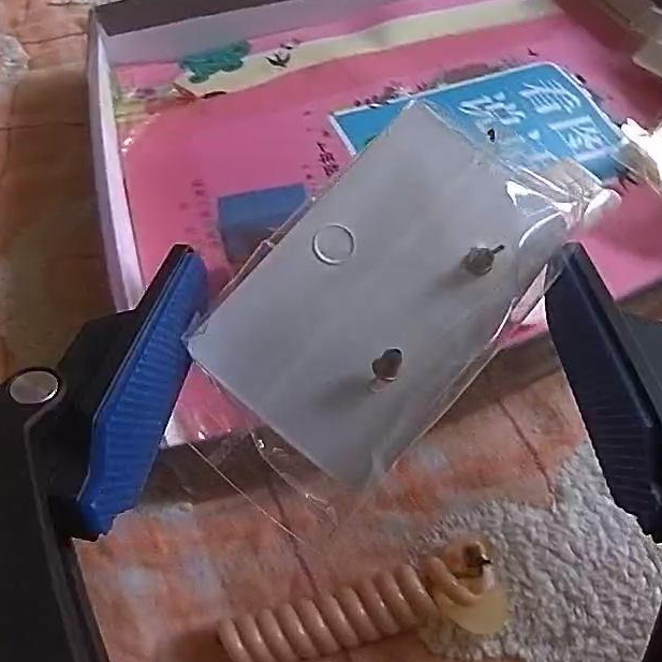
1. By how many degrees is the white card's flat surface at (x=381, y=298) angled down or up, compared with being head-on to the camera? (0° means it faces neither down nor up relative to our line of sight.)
Up by 14°
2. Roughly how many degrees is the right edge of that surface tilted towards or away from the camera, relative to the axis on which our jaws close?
Away from the camera by 3°
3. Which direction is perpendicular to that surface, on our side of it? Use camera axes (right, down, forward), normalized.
x=0.02, y=-0.19, z=-0.98
